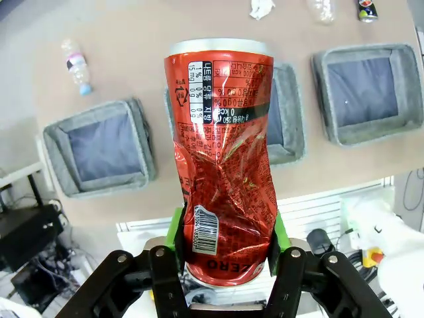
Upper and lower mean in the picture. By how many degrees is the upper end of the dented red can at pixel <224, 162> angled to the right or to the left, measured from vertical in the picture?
2 degrees to the left.
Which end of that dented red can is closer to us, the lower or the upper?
The upper end.
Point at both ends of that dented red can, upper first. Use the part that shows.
<219, 38> and <228, 286>
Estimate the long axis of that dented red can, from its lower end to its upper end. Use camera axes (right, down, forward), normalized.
x=-0.05, y=-0.94, z=-0.33
